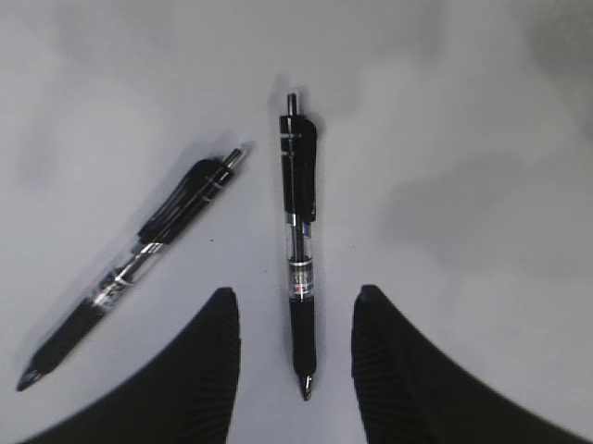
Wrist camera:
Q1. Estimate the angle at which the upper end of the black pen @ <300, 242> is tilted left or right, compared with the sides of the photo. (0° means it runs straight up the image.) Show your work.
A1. Ends: upper <297, 93>; lower <304, 400>
Result: Left by 1 degree.

